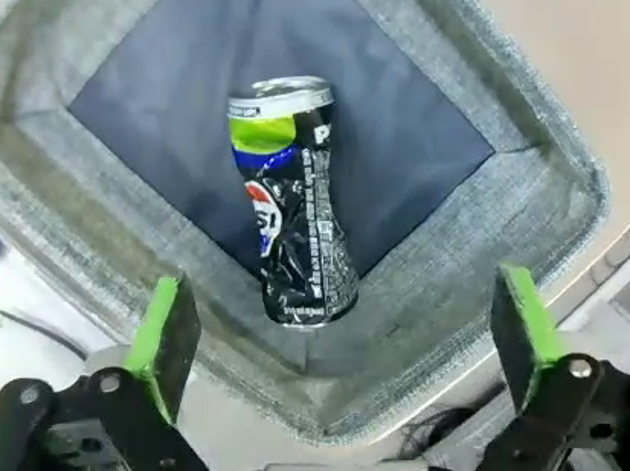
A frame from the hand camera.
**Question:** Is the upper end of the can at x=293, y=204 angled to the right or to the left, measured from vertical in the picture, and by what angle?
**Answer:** Left by 11°.

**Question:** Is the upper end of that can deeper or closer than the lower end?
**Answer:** Closer.

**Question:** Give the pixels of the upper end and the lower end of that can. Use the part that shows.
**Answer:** x=270, y=79 and x=317, y=328

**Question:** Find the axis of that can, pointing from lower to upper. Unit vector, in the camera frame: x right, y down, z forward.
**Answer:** x=-0.17, y=-0.90, z=-0.40

